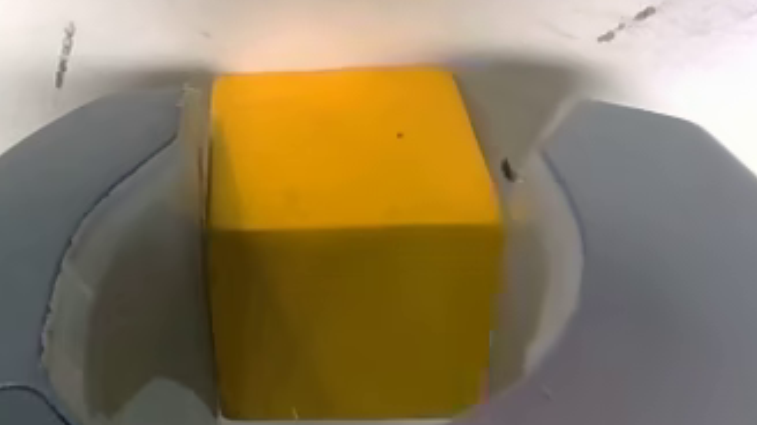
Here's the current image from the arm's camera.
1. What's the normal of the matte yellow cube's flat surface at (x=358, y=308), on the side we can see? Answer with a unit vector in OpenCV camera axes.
(0.10, 0.45, -0.89)
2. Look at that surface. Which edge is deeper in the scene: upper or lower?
lower
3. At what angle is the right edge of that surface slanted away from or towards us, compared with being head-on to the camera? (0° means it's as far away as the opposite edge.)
5° away
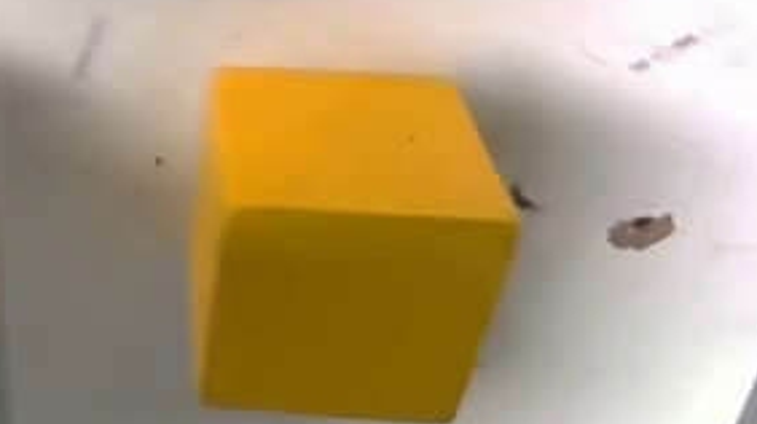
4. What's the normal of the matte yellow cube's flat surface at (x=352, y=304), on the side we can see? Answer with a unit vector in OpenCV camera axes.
(0.18, 0.56, -0.81)
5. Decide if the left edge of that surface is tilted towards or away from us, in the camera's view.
towards
